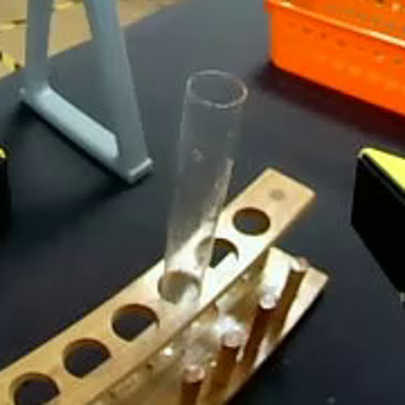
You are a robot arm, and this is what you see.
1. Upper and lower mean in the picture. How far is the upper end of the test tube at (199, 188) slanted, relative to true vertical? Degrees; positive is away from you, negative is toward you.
0
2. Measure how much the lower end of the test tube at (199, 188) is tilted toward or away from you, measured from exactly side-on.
50° away
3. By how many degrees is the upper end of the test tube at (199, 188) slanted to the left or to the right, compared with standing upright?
4° right
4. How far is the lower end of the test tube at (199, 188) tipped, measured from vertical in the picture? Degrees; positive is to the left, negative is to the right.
10
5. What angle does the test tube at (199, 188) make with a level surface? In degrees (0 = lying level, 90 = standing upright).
86°
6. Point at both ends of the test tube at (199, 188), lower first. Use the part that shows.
(176, 303) and (219, 71)
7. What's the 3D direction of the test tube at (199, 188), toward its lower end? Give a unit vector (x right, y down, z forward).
(-0.12, 0.66, 0.74)
